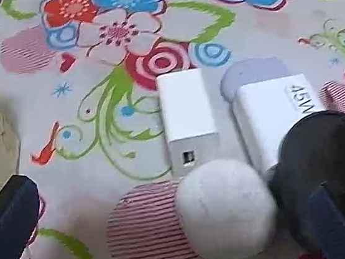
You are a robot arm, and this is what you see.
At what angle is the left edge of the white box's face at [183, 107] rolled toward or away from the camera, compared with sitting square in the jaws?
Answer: away from the camera by 5 degrees
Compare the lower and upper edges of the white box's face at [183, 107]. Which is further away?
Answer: the upper edge
